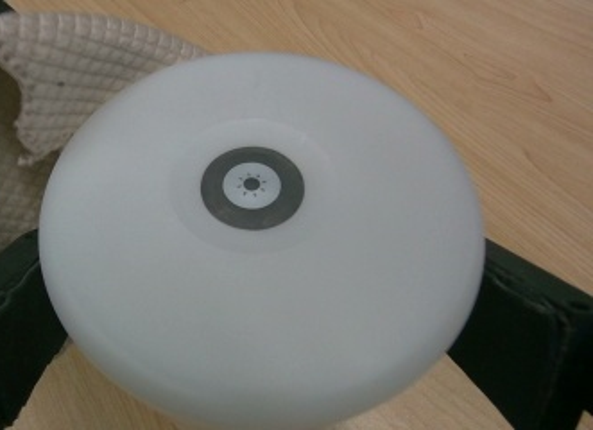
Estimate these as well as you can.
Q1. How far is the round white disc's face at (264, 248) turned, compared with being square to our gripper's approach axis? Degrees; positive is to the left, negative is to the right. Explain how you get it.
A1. Normal (right, down, forward): x=0.17, y=-0.45, z=-0.87
Fingers: x=-0.20, y=-0.31, z=0.93
Result: 2

